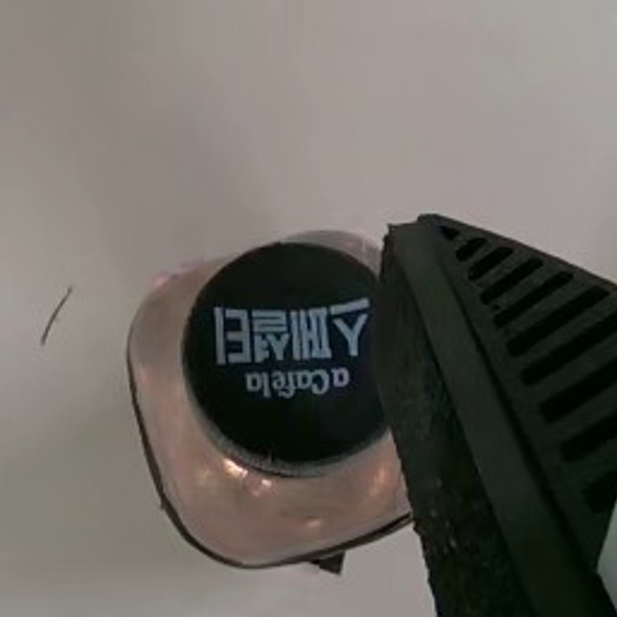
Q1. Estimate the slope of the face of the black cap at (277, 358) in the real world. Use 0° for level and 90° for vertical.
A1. 1°

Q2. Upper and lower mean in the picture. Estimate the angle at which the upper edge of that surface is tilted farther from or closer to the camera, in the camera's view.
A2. 9° farther

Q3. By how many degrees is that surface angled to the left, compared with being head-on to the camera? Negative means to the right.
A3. -2

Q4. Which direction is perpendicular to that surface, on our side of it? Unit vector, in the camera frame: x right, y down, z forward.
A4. [0.07, -0.21, -0.98]

